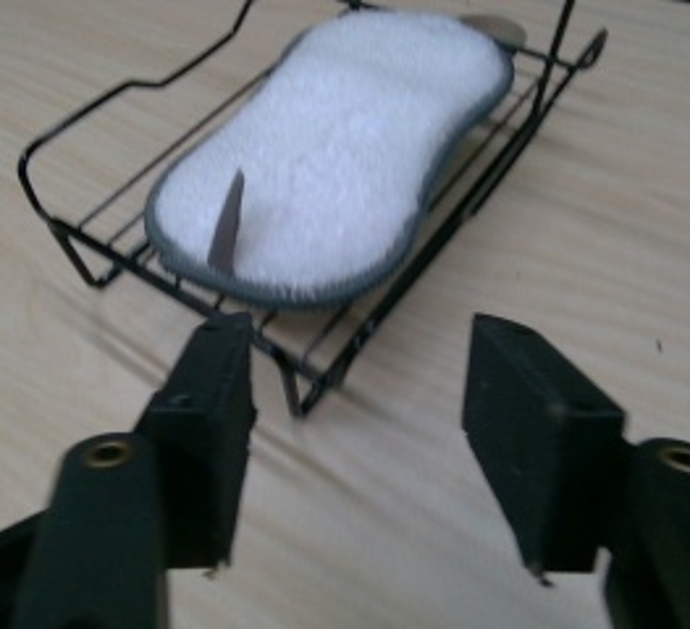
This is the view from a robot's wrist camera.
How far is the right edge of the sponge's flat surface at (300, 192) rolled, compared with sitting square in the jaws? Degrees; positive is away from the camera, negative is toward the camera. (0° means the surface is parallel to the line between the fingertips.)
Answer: -7
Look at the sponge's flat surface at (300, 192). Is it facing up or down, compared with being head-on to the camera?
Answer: Up.
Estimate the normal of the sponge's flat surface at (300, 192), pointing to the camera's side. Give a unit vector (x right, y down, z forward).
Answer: (-0.05, -0.51, -0.86)
